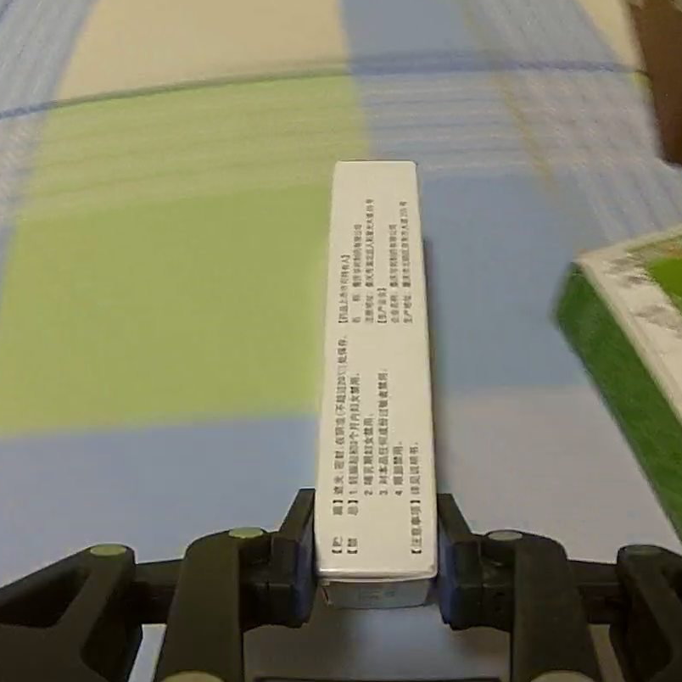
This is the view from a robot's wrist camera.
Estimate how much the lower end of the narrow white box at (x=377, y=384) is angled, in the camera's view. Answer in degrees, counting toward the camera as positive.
34
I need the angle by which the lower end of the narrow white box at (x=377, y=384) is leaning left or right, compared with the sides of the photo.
1° right
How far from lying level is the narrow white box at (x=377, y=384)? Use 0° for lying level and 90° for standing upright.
3°
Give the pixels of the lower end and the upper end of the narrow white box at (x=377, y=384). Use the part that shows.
(x=380, y=607) and (x=375, y=162)
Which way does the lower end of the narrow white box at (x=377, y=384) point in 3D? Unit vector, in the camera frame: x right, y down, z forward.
(-0.02, 0.83, -0.55)
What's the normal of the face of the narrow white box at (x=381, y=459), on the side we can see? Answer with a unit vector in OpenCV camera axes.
(-0.05, -0.57, -0.82)
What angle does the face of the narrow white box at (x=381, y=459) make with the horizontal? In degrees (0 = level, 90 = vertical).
5°
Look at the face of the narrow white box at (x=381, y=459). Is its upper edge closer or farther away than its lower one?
farther away
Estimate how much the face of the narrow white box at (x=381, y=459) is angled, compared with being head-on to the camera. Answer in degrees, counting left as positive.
0
